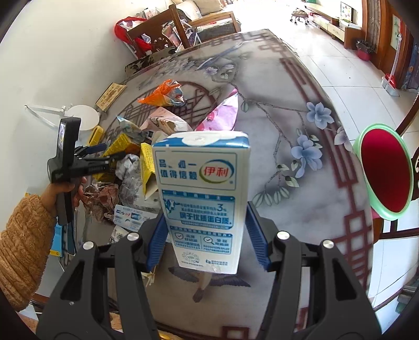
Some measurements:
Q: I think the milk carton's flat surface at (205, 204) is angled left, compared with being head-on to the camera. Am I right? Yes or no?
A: yes
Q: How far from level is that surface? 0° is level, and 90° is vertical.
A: 48 degrees
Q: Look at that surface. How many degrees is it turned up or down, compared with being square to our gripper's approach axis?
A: down by 9 degrees
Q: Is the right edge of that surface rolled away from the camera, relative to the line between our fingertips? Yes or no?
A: no
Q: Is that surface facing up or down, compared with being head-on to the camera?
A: down
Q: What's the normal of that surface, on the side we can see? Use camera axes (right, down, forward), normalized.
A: (-0.19, 0.42, -0.89)
